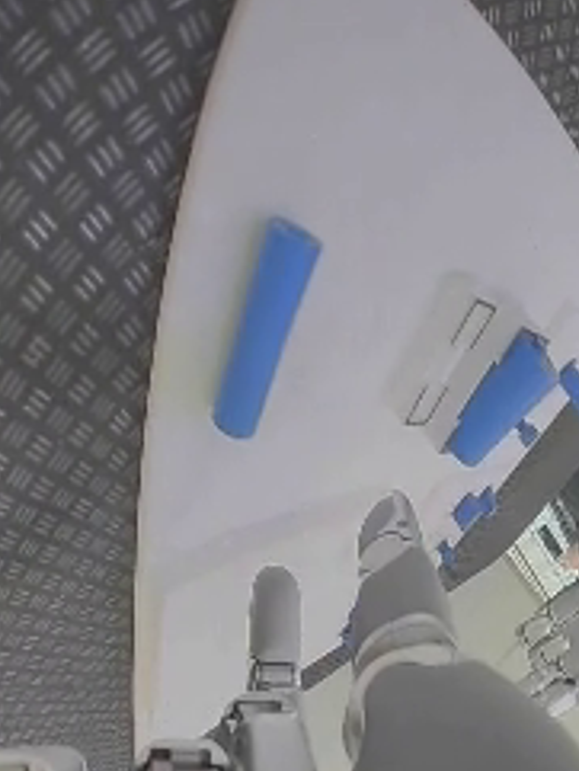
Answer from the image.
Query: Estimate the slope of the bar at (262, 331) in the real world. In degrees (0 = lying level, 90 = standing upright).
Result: 2°
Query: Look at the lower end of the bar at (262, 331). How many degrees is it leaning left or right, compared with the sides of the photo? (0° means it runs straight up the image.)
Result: left by 17°
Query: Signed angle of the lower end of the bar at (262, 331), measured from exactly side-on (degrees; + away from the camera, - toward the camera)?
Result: 23
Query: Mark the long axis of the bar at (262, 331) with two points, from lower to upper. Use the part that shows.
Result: (231, 436) and (297, 225)
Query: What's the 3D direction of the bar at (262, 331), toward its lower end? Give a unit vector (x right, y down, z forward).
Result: [-0.35, 0.83, 0.43]
